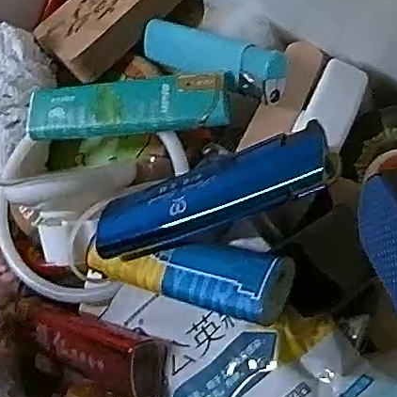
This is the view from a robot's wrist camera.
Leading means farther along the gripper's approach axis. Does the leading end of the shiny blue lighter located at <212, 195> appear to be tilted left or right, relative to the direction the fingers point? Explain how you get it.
Ends: left <92, 238>; right <329, 146>
Axis, right to left (right, down, forward): (-0.81, 0.31, 0.50)
Fingers: (-0.10, -0.55, 0.83)
Result: Left
